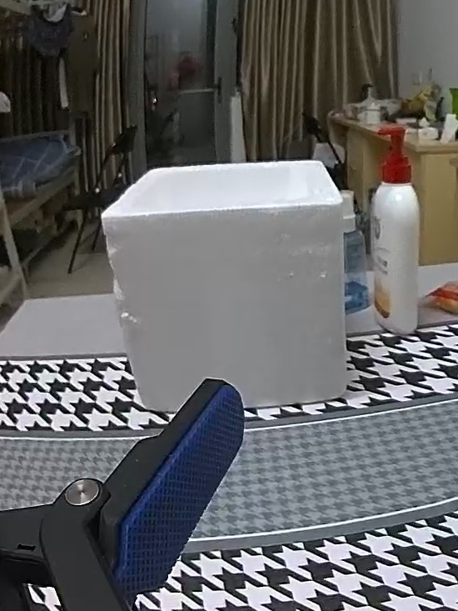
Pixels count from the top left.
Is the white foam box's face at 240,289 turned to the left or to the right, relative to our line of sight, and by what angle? left by 3°
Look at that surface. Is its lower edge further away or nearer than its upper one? further away
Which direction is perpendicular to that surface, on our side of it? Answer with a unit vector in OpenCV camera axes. x=-0.06, y=0.43, z=-0.90
